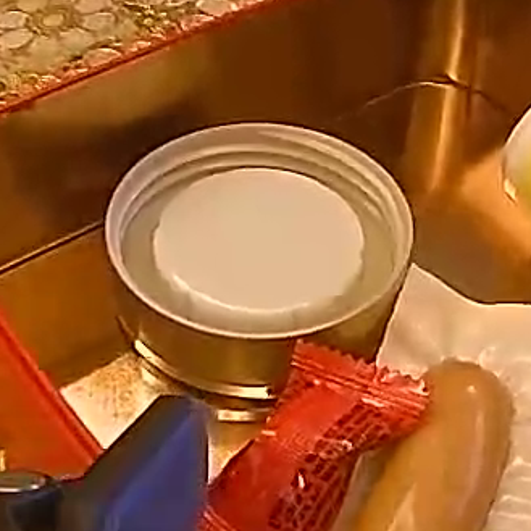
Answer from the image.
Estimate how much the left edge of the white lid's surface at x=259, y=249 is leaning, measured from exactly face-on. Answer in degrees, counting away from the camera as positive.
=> -1
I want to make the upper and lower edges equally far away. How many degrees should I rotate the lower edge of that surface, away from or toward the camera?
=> Turn it away from the camera by 43°
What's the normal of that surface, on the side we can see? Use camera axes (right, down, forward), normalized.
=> x=0.01, y=-0.67, z=-0.74
